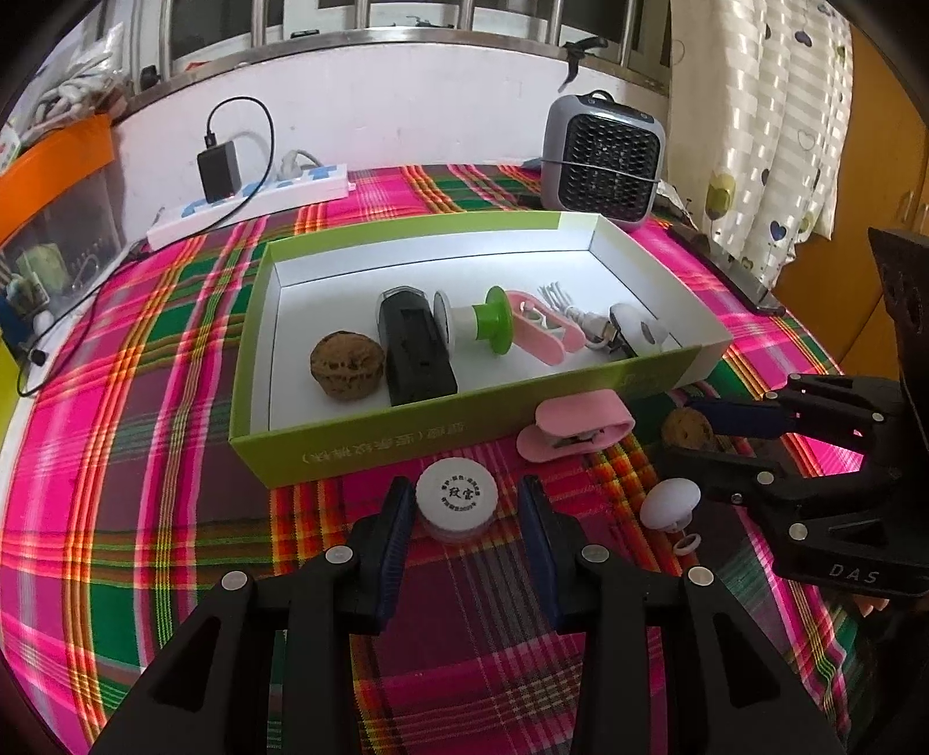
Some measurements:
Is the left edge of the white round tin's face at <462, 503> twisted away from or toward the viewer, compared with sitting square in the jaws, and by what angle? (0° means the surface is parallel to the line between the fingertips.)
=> 4 deg toward
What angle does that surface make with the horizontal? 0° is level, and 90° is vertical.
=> 1 deg
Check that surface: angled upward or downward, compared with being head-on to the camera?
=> up
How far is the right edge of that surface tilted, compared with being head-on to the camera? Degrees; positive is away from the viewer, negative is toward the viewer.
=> 5
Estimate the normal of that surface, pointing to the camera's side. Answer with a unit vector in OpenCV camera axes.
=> [0.08, -0.66, -0.75]
